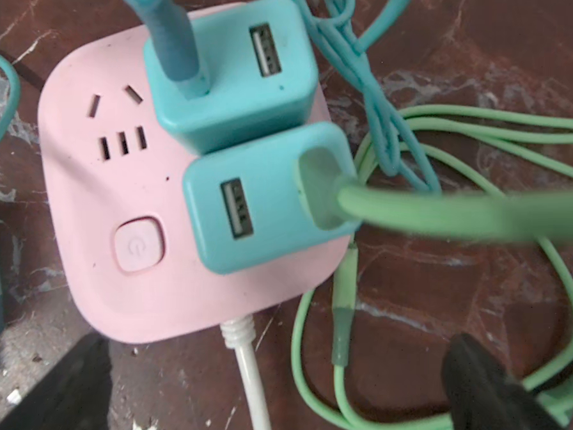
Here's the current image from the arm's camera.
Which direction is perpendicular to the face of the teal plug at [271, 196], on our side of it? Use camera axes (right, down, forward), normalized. [0.08, 0.13, -0.99]
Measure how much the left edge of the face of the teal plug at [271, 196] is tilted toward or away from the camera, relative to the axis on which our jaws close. Toward by 2 deg.
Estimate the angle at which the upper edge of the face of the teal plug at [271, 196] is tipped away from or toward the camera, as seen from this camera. Toward by 5 deg.
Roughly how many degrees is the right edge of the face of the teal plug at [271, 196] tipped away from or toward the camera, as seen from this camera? Away by 2 deg.
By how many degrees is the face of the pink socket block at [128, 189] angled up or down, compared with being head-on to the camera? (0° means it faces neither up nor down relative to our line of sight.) Down by 1 deg.
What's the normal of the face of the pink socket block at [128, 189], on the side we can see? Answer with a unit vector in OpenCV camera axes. [0.06, 0.08, -1.00]
